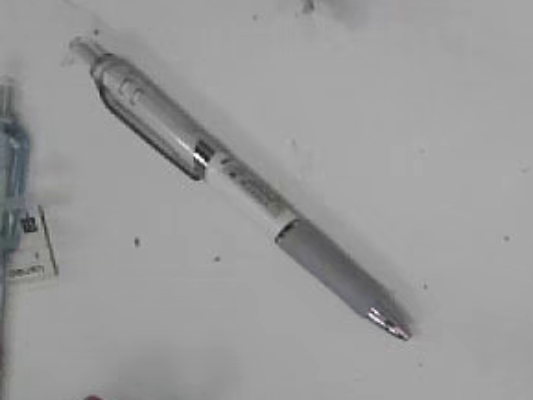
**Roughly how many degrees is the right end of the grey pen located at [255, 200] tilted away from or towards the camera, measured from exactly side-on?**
towards by 18 deg

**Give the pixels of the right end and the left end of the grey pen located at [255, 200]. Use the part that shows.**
[413, 333] and [70, 44]

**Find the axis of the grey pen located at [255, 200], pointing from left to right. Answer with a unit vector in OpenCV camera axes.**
(0.72, 0.64, -0.29)

